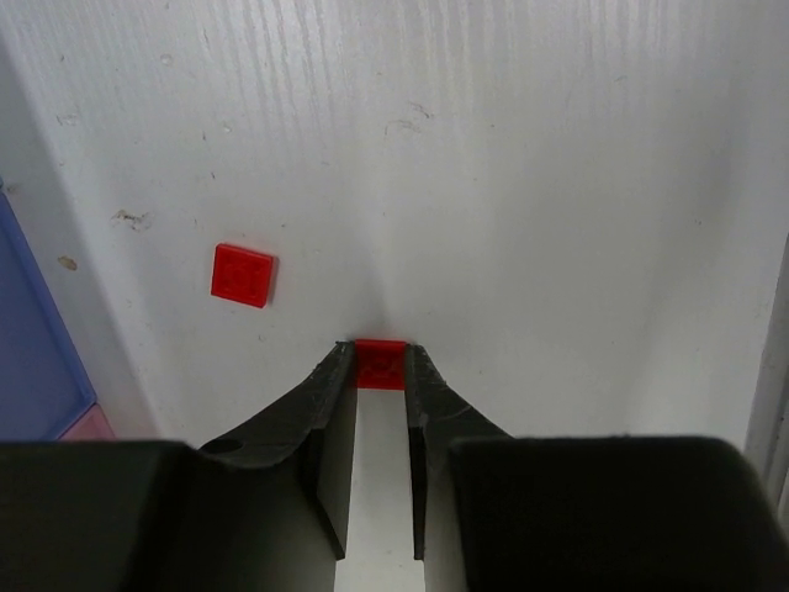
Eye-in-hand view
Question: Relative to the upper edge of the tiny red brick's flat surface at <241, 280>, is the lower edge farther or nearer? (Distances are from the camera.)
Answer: Farther

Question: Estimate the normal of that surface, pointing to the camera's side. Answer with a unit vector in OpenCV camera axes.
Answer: x=-0.07, y=0.36, z=-0.93

